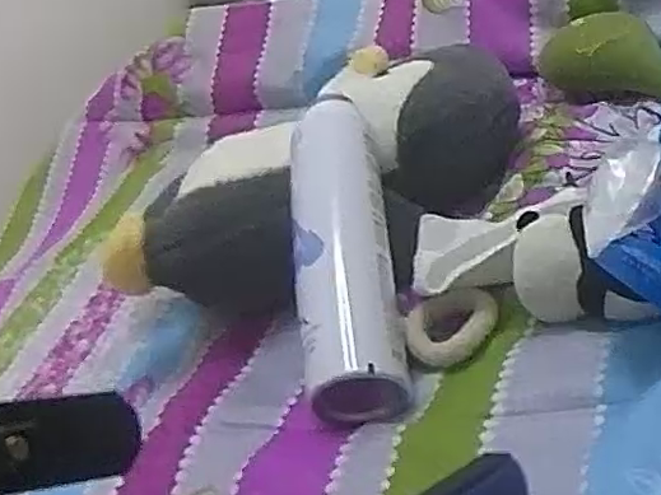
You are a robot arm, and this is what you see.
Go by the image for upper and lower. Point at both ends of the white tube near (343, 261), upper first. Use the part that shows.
(329, 98) and (367, 423)
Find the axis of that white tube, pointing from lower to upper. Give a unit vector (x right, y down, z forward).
x=-0.08, y=-0.78, z=0.61
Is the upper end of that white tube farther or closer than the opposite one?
farther
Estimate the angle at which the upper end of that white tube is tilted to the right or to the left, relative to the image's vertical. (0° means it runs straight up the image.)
7 degrees left
